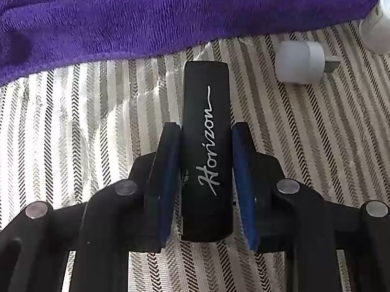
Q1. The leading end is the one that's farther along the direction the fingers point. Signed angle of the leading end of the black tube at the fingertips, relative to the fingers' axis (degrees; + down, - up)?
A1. -43

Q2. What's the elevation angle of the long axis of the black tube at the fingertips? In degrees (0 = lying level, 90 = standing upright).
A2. 1 degree

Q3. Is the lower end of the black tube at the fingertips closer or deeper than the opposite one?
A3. closer

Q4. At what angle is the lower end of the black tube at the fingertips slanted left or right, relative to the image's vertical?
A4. 0 degrees

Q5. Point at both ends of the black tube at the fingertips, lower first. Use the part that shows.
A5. x=206, y=242 and x=206, y=61

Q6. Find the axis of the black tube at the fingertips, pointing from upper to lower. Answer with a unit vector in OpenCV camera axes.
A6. (-0.01, 0.97, -0.24)

